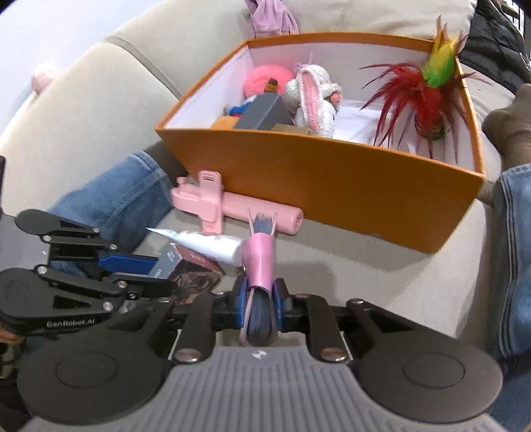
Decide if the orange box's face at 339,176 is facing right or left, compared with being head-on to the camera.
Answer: Left.
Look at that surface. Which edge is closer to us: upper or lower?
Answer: The upper edge.
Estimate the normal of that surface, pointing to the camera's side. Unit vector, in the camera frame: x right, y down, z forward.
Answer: (-0.43, 0.84, -0.34)
